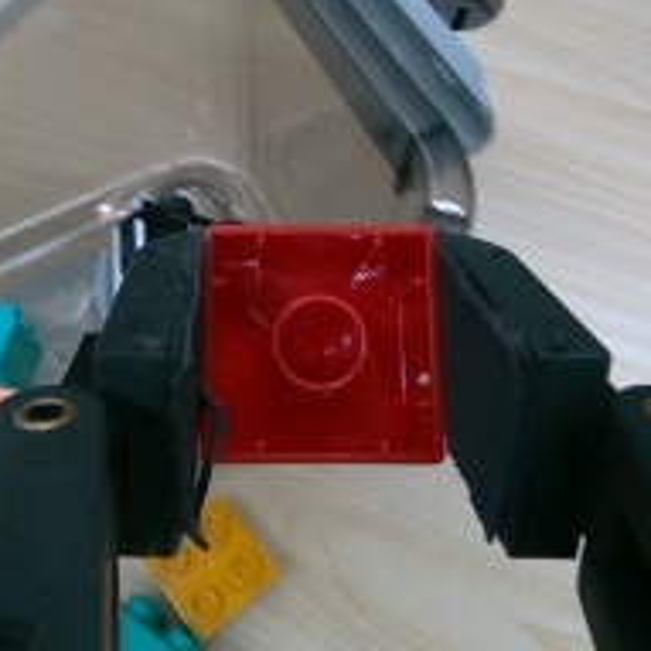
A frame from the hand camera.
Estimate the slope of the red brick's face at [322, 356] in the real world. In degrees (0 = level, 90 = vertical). 22°
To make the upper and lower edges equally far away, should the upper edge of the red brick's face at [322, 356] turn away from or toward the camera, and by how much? turn it 2° away from the camera
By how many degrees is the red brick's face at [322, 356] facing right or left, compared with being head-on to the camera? 3° right
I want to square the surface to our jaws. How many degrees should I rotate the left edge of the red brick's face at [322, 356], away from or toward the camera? turn it 3° toward the camera
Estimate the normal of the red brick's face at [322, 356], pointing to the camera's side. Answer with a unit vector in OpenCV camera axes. (0.05, 0.00, -1.00)
